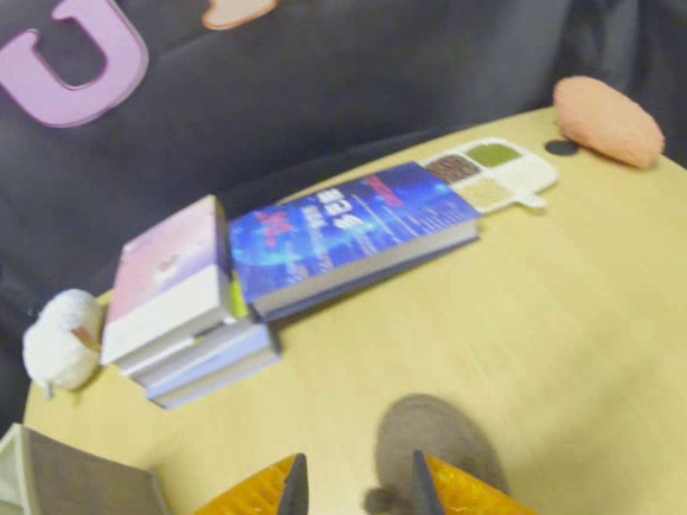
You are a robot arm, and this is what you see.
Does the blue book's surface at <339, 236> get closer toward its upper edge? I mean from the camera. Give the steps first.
Normal (right, down, forward): [-0.21, -0.74, -0.64]
Result: No
